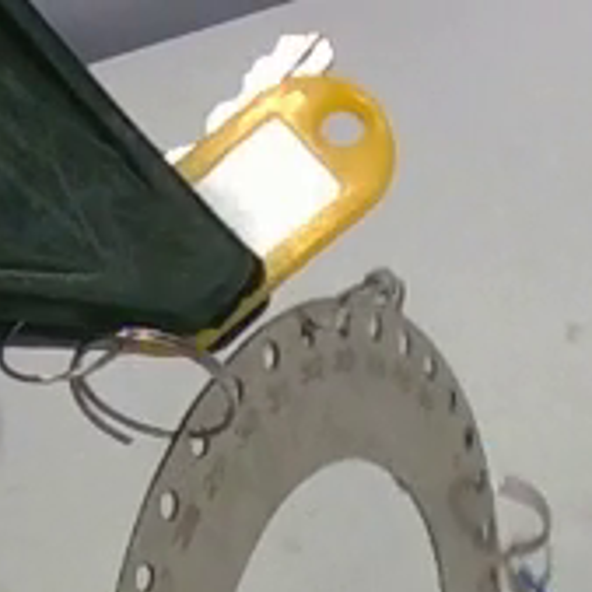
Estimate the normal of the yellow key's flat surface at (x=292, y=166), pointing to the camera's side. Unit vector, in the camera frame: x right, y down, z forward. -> [-0.08, -0.43, -0.90]
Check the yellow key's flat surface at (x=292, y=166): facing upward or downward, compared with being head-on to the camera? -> Upward.
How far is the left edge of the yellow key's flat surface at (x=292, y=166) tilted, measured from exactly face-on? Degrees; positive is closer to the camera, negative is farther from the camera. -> -5
